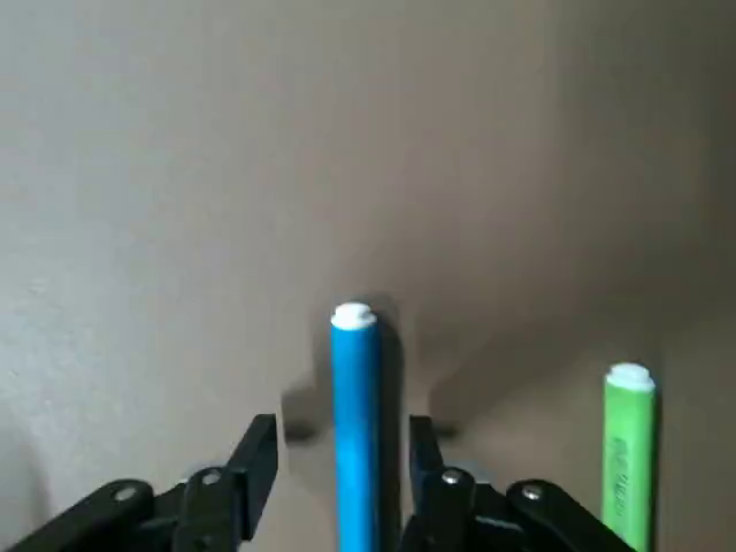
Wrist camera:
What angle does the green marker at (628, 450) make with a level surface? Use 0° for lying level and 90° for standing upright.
1°
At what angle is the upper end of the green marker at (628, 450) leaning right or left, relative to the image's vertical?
right by 2°
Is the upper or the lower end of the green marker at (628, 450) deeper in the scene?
lower
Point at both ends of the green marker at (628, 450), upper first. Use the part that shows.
(631, 363) and (626, 547)
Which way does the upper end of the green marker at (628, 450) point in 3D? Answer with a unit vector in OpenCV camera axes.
(-0.07, -0.99, -0.15)
